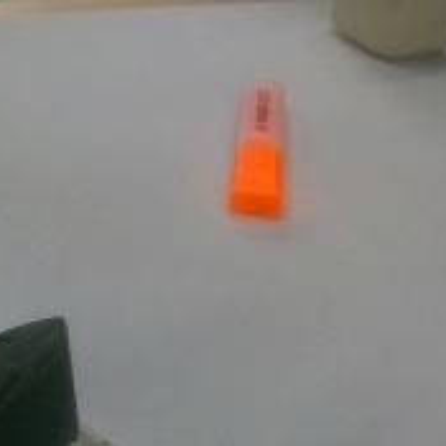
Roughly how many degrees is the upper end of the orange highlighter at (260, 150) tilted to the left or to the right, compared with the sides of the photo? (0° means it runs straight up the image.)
right by 6°
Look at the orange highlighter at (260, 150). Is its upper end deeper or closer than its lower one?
deeper
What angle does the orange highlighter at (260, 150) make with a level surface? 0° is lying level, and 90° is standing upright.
1°
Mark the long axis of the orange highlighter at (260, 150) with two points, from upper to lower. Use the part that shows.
(267, 81) and (252, 215)
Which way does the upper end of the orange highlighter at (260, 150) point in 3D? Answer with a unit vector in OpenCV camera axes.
(0.11, -0.60, 0.79)
